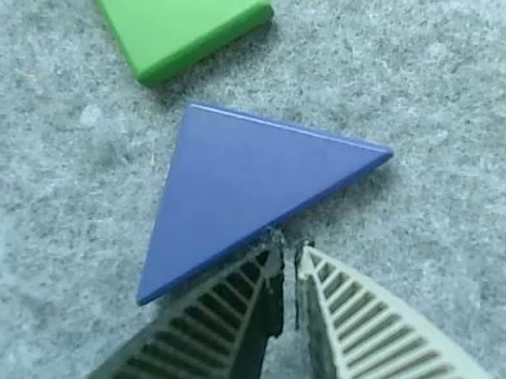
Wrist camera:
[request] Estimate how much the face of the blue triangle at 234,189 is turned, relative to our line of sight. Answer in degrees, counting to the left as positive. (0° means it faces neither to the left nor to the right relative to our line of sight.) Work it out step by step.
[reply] Normal (right, down, forward): x=-0.20, y=-0.07, z=-0.98
Result: 13
